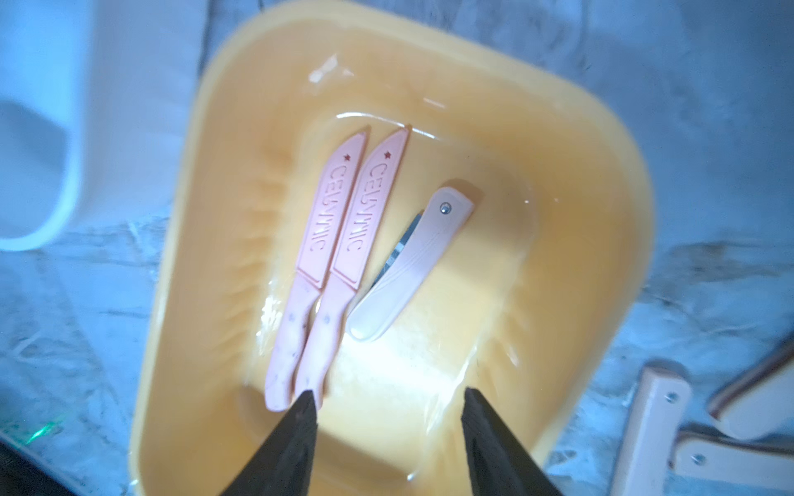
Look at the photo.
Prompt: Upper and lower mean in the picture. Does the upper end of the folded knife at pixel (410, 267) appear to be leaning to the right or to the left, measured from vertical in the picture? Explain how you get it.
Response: Ends: upper (462, 193); lower (357, 342)
Result: to the right

